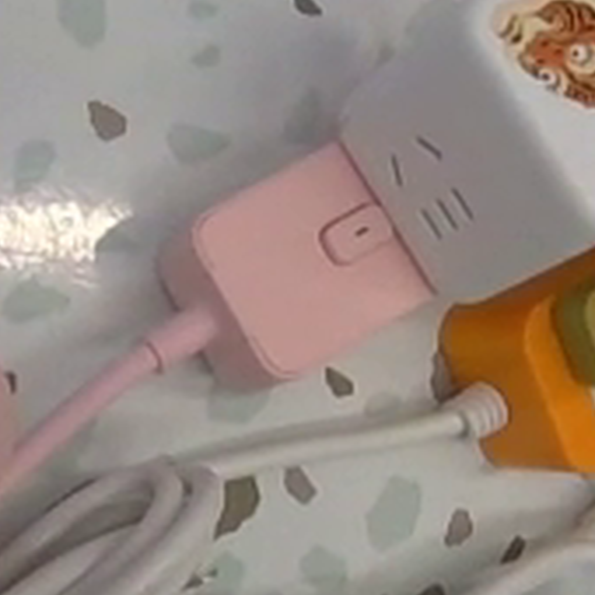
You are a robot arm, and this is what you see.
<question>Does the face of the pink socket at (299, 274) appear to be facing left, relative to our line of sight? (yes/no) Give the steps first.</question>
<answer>Normal (right, down, forward): (0.41, -0.23, -0.88)
Result: no</answer>
